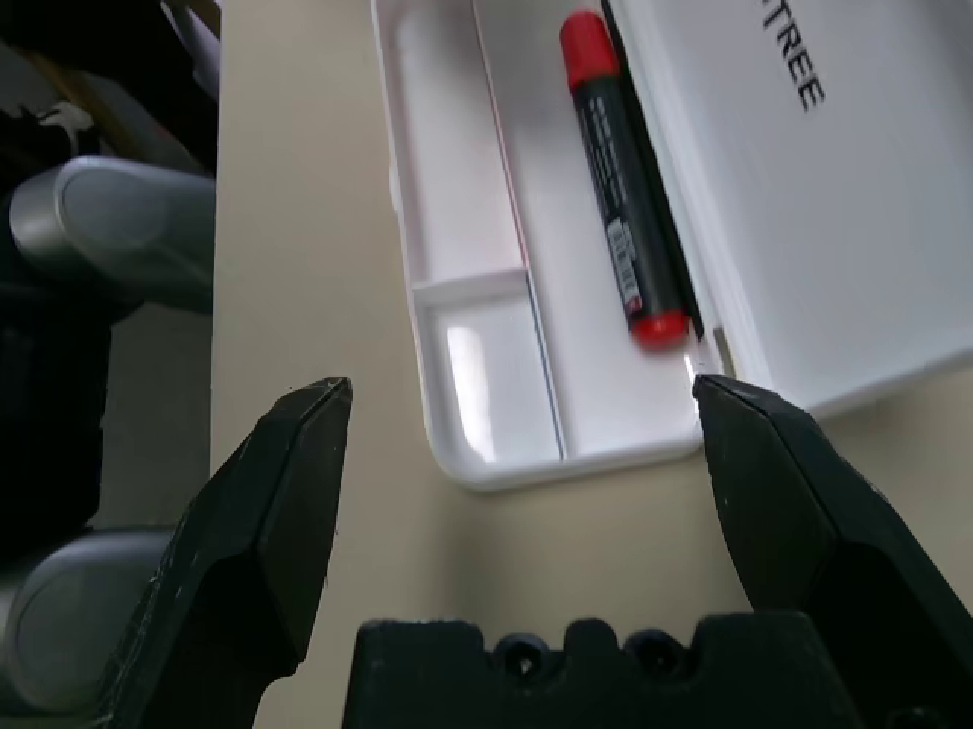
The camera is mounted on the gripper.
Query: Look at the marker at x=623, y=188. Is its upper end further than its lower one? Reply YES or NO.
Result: YES
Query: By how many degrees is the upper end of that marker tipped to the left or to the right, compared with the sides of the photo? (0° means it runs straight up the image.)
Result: 14 degrees left
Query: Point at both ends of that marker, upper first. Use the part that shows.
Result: x=578, y=12 and x=663, y=348
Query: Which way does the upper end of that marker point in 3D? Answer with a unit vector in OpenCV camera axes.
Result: x=-0.14, y=-0.94, z=0.31
